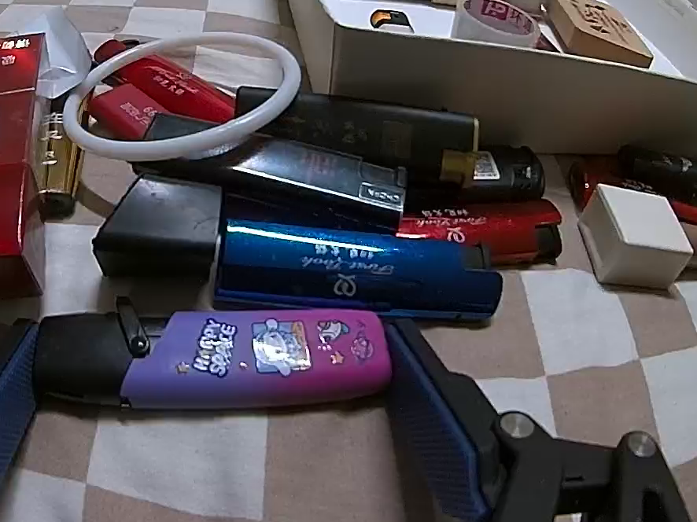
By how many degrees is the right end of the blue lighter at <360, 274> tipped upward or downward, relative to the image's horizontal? 7 deg down
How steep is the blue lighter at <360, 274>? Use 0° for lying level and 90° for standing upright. 1 deg
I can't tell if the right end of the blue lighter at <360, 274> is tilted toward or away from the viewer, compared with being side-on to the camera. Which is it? Away
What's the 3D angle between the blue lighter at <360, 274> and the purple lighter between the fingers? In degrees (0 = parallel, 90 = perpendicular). 13 deg
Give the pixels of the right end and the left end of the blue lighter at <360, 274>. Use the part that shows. <501, 290> and <219, 254>
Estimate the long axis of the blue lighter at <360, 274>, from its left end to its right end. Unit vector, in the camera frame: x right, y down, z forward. x=0.97, y=0.13, z=0.21
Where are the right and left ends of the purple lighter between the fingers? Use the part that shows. <389, 347> and <34, 363>
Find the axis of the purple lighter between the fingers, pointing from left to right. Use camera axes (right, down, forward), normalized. x=0.95, y=-0.05, z=0.32
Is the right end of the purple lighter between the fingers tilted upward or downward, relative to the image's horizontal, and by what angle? 2 deg up
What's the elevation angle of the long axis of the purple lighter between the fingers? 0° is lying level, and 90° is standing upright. 0 deg
